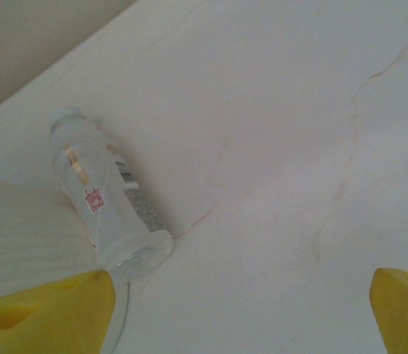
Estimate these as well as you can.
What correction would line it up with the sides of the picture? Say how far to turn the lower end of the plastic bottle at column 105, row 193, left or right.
Turn it left by 28°
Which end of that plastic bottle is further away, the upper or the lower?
Upper
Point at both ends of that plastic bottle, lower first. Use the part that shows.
column 147, row 272 and column 60, row 108
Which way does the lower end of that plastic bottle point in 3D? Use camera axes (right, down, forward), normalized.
(0.53, 0.74, -0.42)
